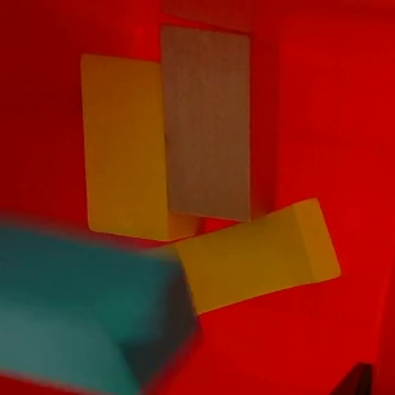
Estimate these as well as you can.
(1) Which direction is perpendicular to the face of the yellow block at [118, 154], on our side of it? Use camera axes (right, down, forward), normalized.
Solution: x=-0.42, y=0.15, z=-0.89
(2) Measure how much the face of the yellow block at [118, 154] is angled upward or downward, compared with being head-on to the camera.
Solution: 7 deg downward
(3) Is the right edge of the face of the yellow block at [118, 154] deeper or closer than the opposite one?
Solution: Closer
